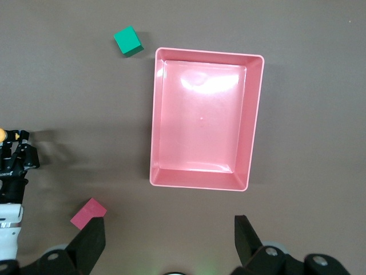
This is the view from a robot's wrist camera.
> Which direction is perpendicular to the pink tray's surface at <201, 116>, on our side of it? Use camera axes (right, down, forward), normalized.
x=-0.01, y=0.20, z=-0.98
